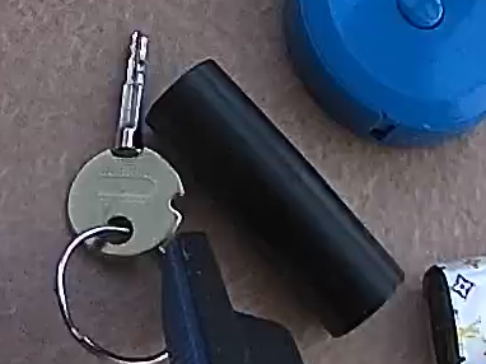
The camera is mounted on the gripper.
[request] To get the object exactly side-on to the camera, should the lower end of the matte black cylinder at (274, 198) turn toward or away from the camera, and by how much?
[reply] turn it away from the camera by 1°
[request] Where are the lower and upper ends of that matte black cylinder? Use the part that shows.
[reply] (377, 312) and (170, 84)
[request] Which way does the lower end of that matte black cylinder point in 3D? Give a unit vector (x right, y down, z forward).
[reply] [0.67, 0.74, -0.05]
